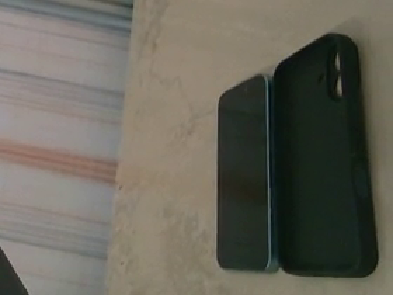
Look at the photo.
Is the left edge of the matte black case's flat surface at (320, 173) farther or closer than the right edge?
farther

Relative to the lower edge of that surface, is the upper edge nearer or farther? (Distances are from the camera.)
farther

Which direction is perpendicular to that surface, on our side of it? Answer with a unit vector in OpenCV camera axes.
x=-0.88, y=-0.16, z=-0.45

